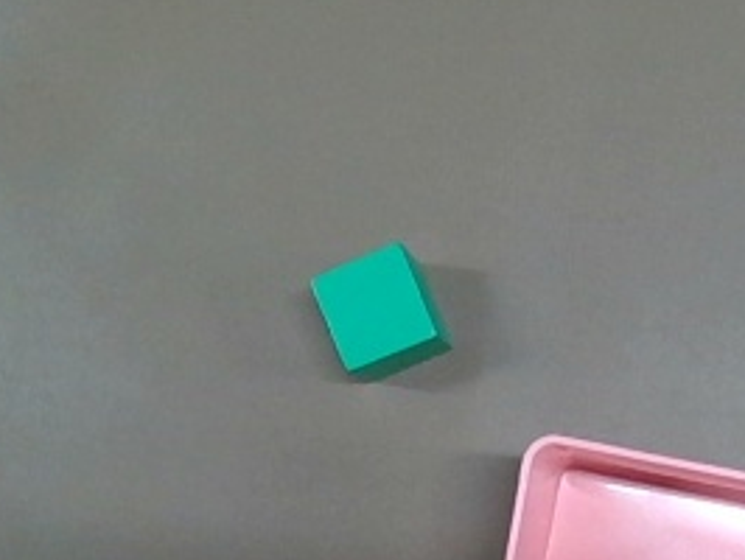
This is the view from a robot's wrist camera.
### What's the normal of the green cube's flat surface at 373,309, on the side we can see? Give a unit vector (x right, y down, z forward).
x=-0.20, y=-0.17, z=-0.96

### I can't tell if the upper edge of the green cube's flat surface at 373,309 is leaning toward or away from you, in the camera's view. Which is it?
away

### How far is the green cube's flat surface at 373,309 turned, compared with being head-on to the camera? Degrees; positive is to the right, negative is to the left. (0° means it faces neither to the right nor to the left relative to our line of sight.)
-12

